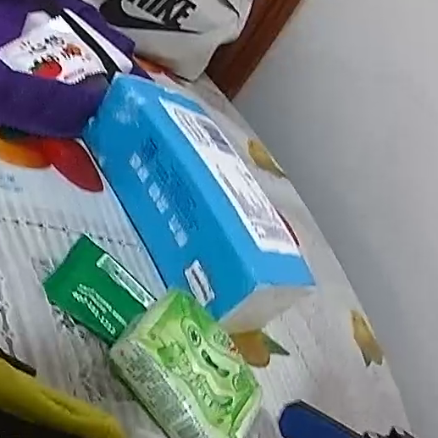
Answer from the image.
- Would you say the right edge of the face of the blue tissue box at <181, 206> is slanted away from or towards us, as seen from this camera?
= Towards us.
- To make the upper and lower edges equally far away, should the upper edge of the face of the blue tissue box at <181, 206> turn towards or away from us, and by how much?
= Turn it towards us by 2 degrees.
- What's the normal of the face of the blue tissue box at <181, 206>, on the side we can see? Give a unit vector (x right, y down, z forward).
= x=-0.58, y=-0.02, z=-0.82
